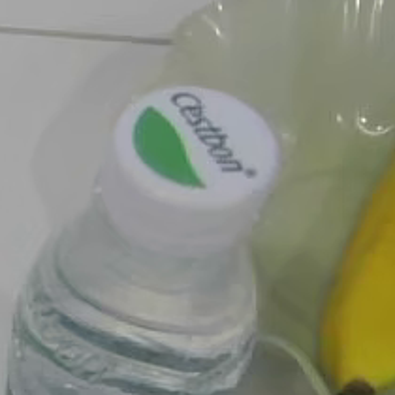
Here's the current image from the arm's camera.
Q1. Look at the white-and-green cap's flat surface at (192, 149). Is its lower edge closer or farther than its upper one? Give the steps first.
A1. Normal (right, down, forward): [0.19, -0.62, -0.76]
Result: closer

